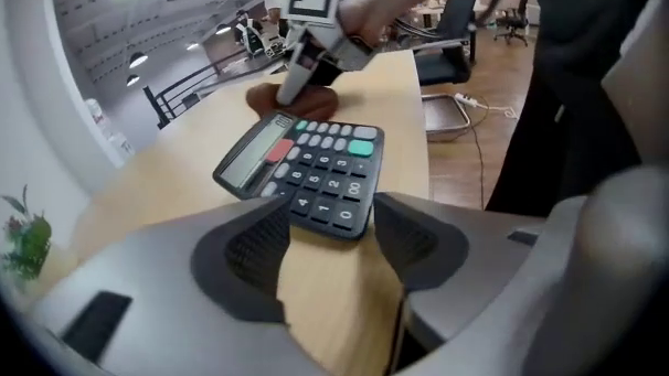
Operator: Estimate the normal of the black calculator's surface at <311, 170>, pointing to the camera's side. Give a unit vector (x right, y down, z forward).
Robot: x=-0.10, y=-0.41, z=-0.90
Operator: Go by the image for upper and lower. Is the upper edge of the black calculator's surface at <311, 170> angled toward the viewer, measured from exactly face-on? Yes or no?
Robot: No
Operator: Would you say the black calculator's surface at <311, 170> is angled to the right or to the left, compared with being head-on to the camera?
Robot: Left
